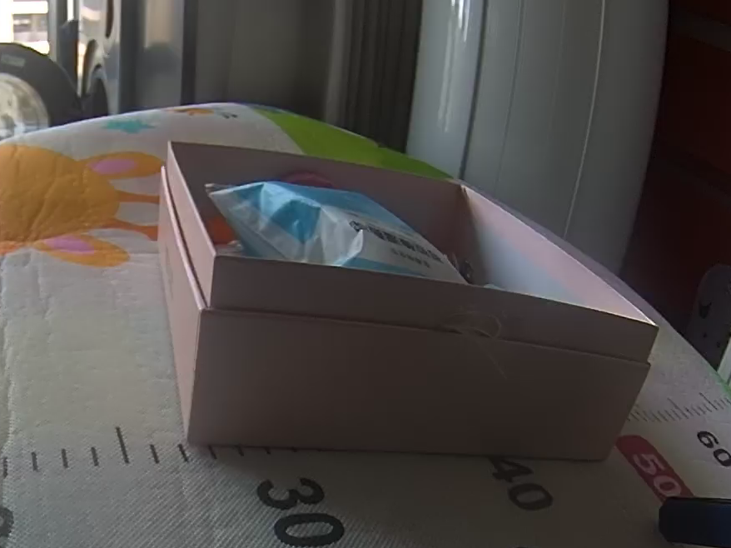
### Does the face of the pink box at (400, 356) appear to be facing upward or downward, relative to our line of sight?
Downward

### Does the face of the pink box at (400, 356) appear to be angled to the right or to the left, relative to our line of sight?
To the right

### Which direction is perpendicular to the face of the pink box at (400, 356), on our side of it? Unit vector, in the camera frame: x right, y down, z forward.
x=0.33, y=0.35, z=-0.88

